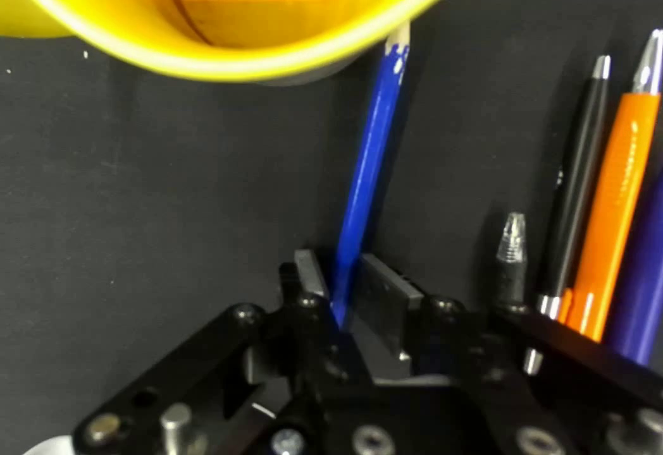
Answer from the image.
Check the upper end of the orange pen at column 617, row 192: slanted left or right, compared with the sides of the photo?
Right
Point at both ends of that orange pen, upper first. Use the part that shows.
column 659, row 29 and column 580, row 336
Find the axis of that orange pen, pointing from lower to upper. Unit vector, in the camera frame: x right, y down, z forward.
x=0.09, y=-0.97, z=-0.24
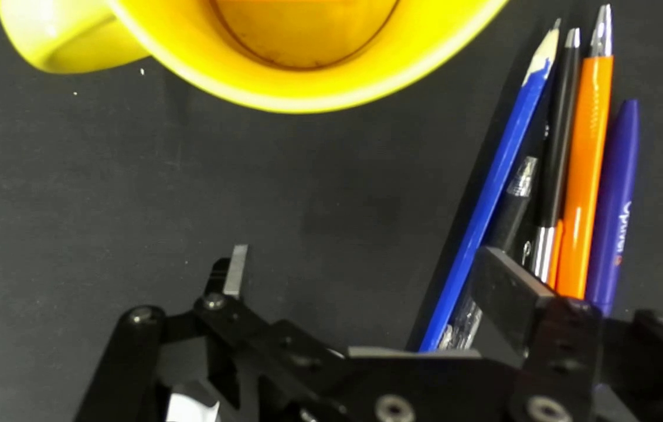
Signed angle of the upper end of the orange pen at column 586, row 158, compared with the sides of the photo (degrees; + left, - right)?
-7
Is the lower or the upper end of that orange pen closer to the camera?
Upper
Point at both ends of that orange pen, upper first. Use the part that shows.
column 605, row 5 and column 569, row 296
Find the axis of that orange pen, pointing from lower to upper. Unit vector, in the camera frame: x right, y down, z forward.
x=-0.06, y=-0.95, z=-0.31
